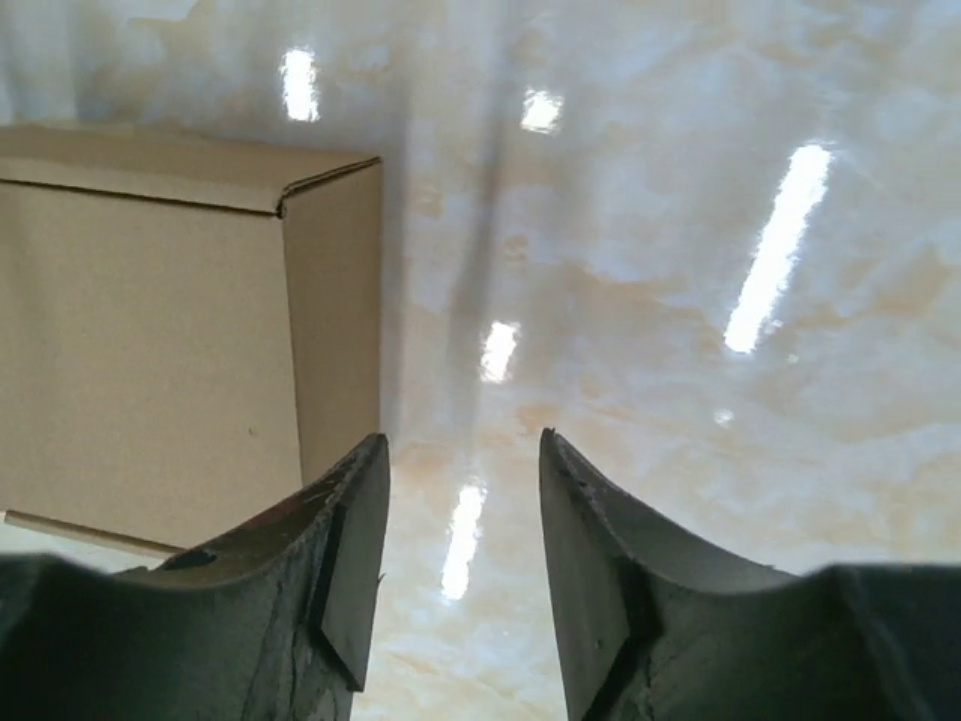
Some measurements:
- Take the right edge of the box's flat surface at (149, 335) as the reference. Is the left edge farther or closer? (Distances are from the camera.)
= farther
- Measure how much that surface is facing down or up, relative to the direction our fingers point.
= up by 24 degrees
